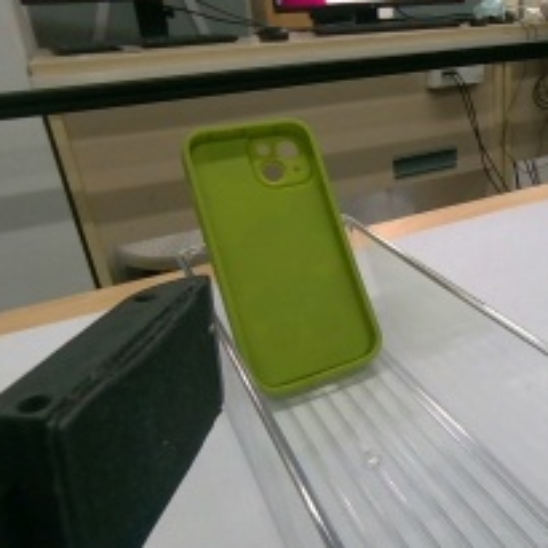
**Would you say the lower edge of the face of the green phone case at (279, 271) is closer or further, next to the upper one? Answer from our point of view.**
closer

